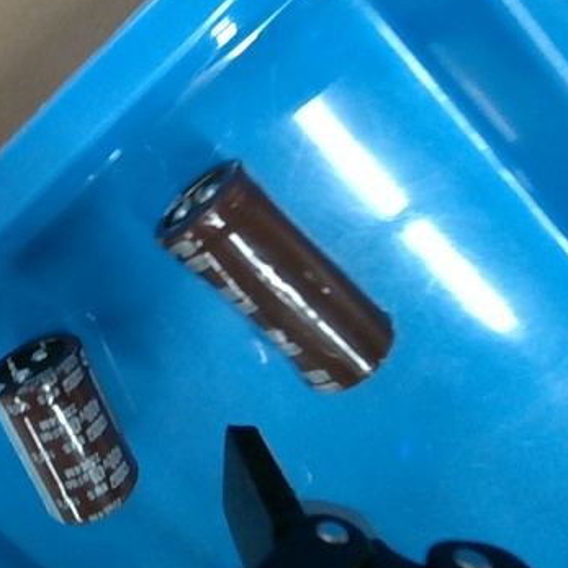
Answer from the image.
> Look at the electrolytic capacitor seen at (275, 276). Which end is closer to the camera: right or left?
Left.
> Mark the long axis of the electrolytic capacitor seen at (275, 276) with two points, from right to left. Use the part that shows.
(372, 372) and (186, 189)
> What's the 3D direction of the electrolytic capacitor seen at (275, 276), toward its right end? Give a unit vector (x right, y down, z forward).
x=0.63, y=0.65, z=0.43
